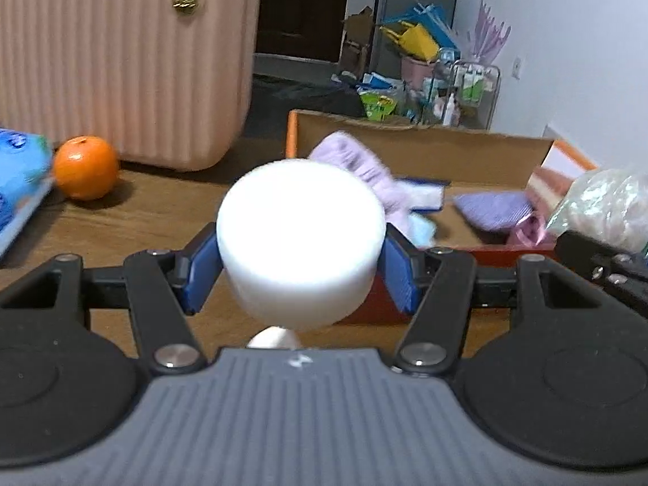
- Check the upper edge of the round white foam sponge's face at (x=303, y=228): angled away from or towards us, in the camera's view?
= Away from us.
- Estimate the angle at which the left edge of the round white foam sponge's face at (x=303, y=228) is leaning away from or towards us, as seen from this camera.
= 3 deg towards us.
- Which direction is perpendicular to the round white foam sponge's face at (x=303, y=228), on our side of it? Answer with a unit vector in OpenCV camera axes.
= [0.08, -0.52, -0.85]
